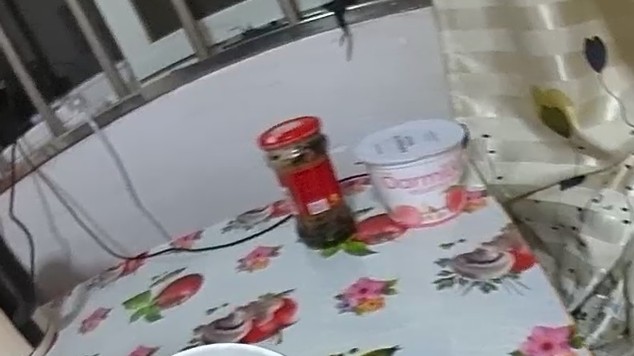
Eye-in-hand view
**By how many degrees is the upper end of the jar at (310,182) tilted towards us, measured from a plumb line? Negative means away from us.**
1

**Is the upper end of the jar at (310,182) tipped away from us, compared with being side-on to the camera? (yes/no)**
No.

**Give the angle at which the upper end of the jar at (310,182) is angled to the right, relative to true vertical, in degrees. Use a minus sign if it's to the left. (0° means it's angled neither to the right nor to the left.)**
2

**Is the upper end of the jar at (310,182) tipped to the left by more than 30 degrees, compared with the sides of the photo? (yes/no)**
No.

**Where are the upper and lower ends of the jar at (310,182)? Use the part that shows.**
(287,120) and (332,245)

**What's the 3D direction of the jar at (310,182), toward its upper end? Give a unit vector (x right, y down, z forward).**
[-0.29, -0.88, -0.36]

